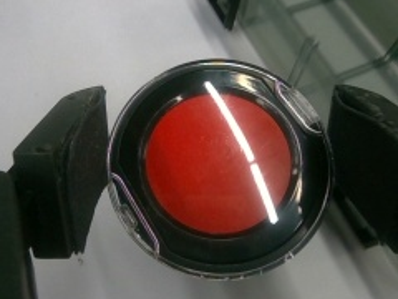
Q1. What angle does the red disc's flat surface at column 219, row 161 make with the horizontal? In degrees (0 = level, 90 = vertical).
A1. 12 degrees

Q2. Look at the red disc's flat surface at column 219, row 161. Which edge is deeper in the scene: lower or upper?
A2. The upper edge

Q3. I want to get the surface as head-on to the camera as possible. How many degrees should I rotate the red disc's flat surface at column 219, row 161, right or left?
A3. Turn it left by 3 degrees

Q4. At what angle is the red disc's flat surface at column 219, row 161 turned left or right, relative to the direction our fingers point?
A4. Left by 2 degrees

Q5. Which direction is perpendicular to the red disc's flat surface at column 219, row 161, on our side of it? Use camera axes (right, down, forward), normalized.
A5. (0.00, -0.21, -0.98)

